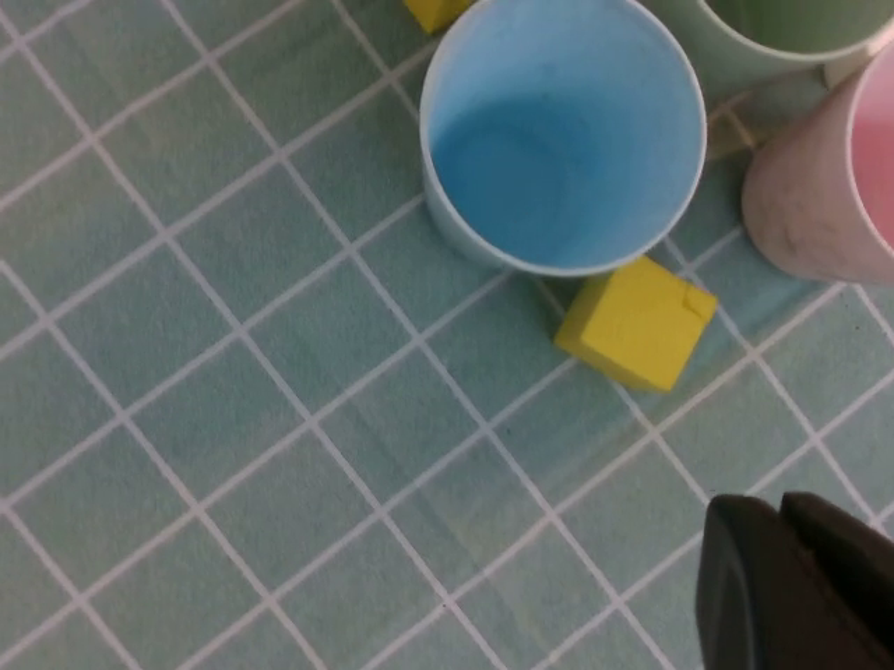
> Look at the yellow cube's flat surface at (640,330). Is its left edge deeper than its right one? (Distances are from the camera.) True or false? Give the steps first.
Normal (right, down, forward): (0.12, -0.03, -0.99)
Result: false
